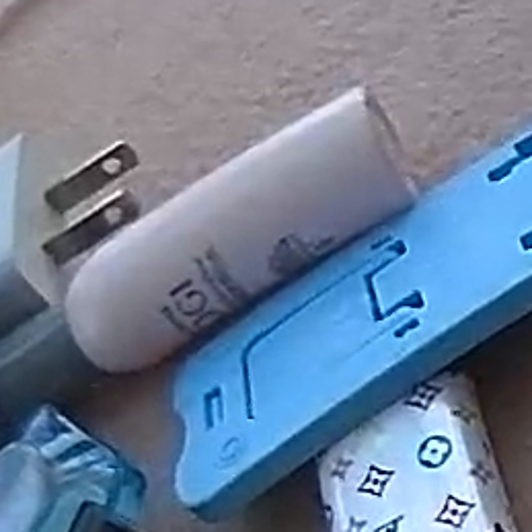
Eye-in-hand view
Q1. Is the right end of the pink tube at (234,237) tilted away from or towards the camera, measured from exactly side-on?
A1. towards

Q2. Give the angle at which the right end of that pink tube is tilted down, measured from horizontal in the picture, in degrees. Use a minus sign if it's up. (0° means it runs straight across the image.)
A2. -33

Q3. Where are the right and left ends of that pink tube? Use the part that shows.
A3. (397,140) and (77,345)

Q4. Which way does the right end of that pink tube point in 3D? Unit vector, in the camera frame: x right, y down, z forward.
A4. [0.84, -0.48, -0.27]

